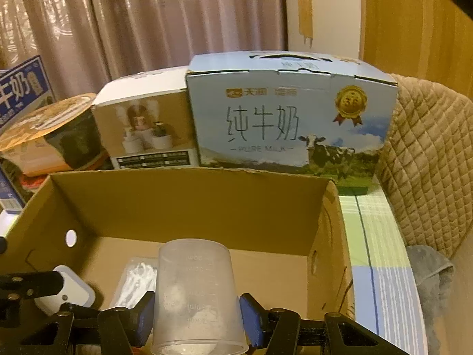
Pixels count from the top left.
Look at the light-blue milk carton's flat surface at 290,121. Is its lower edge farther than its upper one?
Yes.
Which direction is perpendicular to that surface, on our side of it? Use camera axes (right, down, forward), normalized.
x=0.04, y=0.62, z=-0.78
